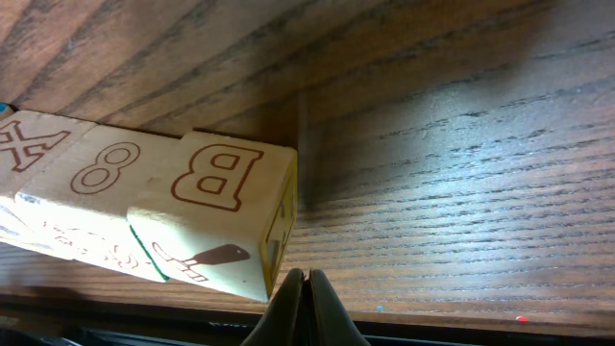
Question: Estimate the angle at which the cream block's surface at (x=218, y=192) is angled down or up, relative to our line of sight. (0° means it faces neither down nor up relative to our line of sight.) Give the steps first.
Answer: Normal (right, down, forward): [0.02, -0.67, -0.74]
Result: Up by 39 degrees

